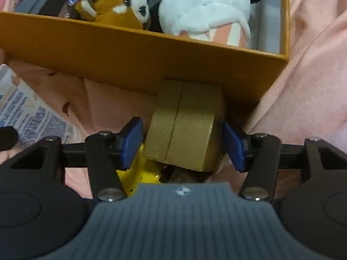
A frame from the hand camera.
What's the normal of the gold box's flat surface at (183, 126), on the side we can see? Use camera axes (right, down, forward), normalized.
(-0.32, -0.17, -0.93)
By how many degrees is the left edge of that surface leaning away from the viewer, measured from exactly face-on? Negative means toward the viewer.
17
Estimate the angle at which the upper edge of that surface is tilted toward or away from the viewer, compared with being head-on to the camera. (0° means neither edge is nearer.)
11° away from the viewer
